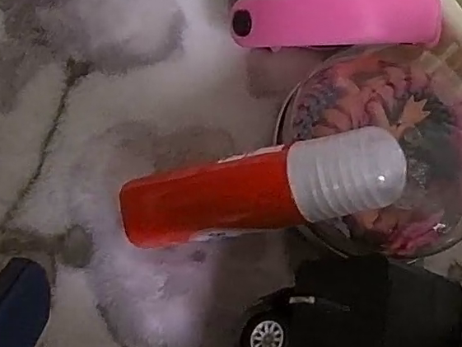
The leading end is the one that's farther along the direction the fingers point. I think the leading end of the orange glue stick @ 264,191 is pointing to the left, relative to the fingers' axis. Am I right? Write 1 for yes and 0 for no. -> 1
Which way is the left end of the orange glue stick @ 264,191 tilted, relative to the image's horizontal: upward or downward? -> down
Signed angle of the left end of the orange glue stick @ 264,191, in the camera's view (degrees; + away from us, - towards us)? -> 22
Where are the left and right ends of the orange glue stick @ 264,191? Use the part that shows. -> 122,220 and 405,158
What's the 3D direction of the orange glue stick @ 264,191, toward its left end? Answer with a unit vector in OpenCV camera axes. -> (-0.89, 0.21, 0.40)
